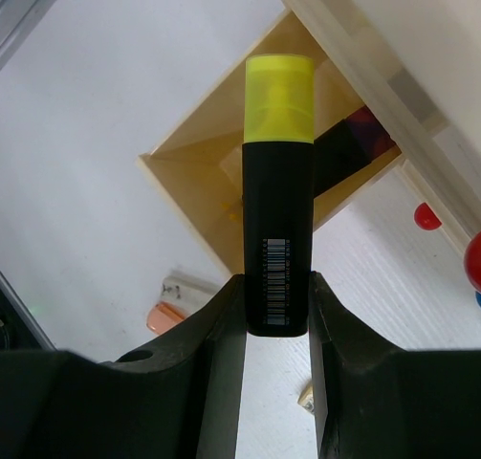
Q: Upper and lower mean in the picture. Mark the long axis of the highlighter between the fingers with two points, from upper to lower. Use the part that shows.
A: column 280, row 54 and column 274, row 336
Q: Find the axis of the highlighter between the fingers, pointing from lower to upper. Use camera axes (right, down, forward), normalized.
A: (0.01, -1.00, -0.04)
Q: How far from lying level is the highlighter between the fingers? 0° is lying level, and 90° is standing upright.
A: 4°
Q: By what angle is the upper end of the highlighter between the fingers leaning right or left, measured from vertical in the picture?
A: Right by 1°
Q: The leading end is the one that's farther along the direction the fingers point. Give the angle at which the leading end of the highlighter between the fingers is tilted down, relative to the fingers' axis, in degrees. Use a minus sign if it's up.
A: -43
